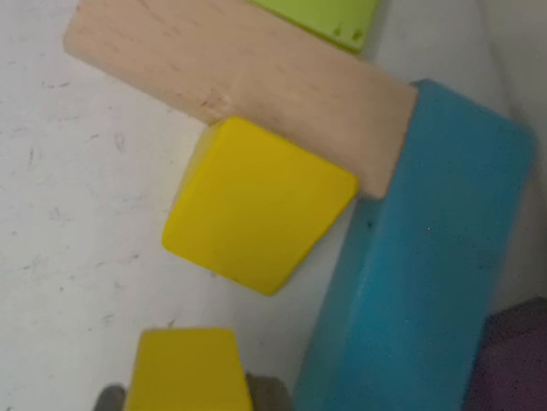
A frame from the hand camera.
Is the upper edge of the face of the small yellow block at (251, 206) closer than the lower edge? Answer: Yes.
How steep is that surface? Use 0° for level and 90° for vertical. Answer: 30 deg.
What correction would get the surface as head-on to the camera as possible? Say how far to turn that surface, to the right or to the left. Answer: Turn it 7 deg to the left.
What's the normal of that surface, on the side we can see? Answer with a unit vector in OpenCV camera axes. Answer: (0.14, 0.52, -0.84)
